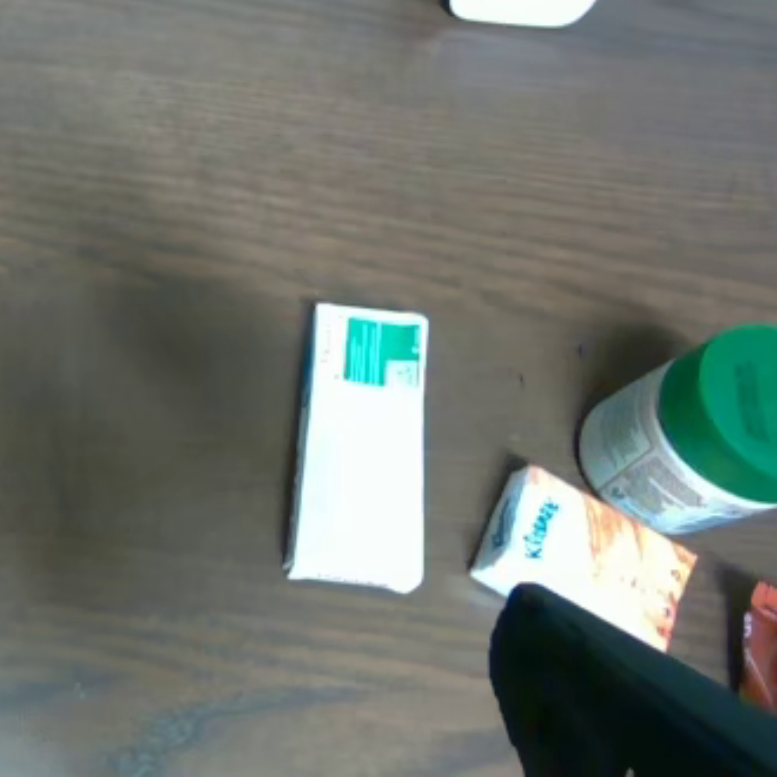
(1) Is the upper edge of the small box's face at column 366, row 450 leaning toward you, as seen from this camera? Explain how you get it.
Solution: Normal (right, down, forward): [0.25, -0.39, -0.89]
Result: no
